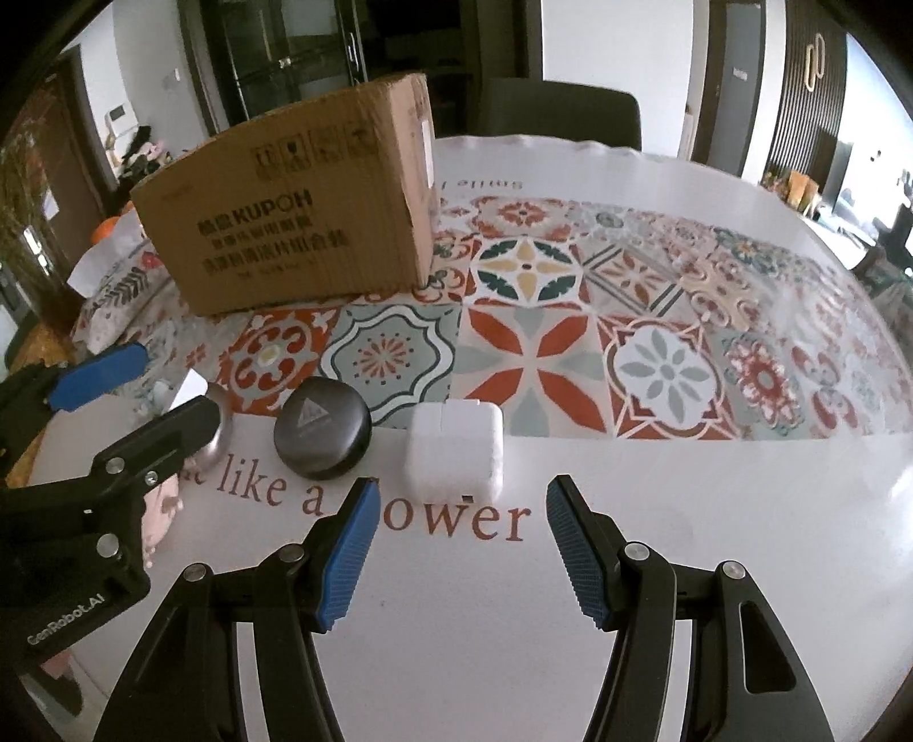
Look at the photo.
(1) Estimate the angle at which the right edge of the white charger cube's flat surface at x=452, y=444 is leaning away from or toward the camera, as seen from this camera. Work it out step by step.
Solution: Normal (right, down, forward): x=-0.08, y=-0.59, z=-0.80
Result: toward by 6 degrees
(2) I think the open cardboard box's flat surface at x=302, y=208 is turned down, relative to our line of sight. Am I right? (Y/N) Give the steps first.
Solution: Normal (right, down, forward): x=-0.04, y=0.80, z=-0.60
Result: Y
